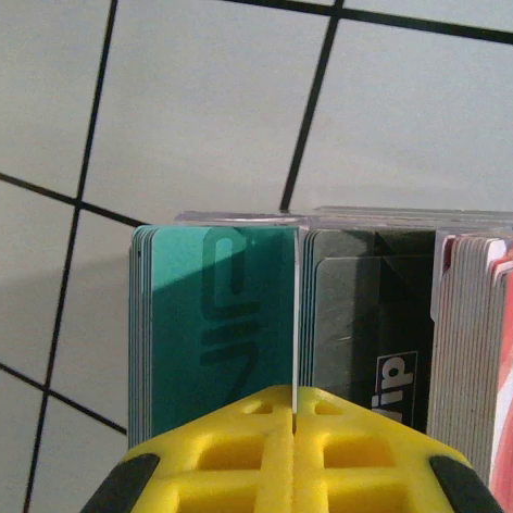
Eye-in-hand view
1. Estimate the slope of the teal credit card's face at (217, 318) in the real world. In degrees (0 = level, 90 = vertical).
43°.
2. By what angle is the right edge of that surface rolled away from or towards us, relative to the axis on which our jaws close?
Away from us by 24°.
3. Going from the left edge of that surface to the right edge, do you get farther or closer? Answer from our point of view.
Farther.
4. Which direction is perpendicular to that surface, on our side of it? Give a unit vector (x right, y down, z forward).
x=0.34, y=0.03, z=-0.94
